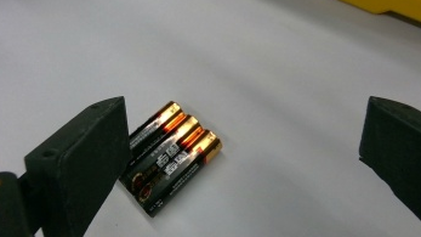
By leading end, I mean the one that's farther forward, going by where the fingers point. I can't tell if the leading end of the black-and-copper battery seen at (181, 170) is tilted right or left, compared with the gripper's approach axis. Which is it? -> Right
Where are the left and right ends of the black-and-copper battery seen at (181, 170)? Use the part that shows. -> (142, 207) and (216, 136)
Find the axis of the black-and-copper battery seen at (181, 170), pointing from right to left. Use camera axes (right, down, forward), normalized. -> [-0.71, 0.65, -0.27]
